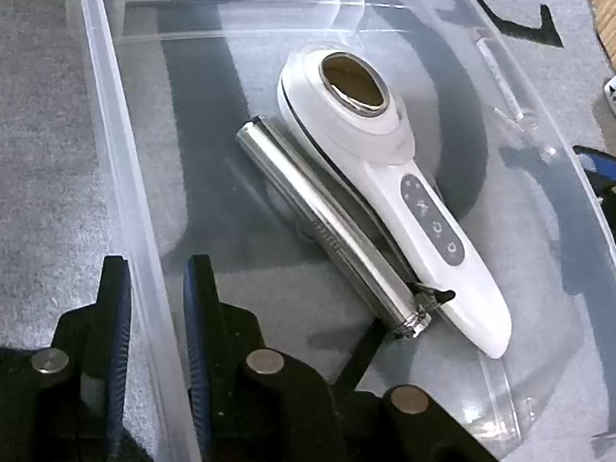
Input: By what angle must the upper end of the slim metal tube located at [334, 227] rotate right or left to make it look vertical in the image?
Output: turn it 39 degrees right
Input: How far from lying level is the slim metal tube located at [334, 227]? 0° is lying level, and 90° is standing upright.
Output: 1 degree
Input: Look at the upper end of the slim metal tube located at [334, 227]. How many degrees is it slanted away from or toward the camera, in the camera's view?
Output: 2 degrees away from the camera
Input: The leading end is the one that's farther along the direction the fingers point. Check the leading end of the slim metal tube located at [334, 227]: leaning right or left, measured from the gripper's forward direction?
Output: left
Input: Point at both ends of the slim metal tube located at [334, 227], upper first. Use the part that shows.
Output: [245, 123] and [418, 334]
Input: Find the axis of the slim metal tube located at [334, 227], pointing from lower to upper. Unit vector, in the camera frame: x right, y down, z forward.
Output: [-0.64, -0.77, 0.07]
